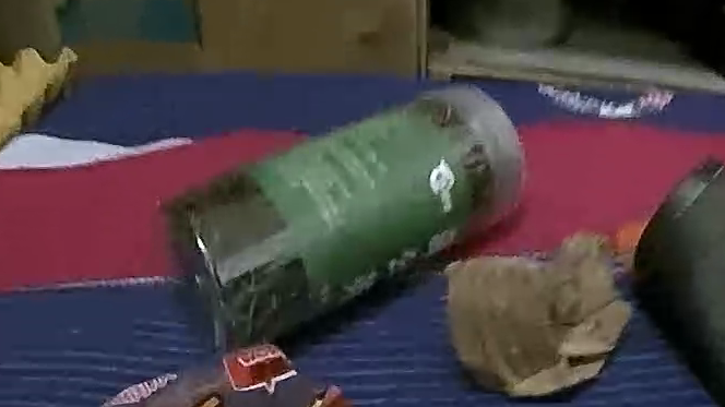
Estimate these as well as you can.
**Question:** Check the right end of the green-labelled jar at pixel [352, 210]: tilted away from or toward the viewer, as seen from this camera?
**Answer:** away from the viewer

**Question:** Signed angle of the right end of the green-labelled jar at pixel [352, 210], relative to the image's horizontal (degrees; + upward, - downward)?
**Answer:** 27

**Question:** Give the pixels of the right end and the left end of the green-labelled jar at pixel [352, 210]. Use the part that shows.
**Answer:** [516, 129] and [189, 295]

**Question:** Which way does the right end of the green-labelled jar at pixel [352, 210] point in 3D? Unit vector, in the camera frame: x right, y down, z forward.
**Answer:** (0.78, -0.39, 0.50)

